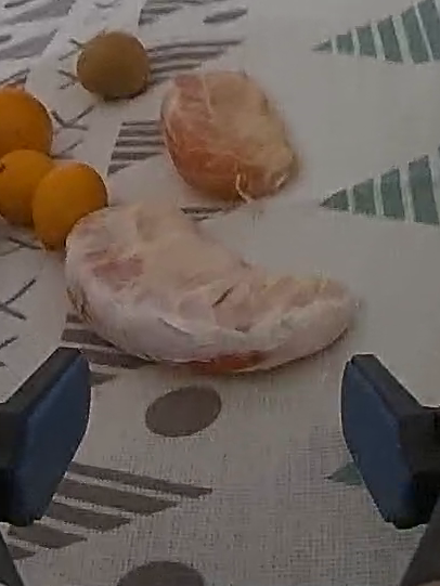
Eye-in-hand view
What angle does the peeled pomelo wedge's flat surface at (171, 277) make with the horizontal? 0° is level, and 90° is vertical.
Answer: 9°
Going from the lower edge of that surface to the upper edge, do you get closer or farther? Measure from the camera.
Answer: farther
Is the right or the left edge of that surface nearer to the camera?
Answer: right
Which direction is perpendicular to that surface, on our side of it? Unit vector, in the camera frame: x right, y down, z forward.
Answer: [-0.15, -0.75, -0.65]
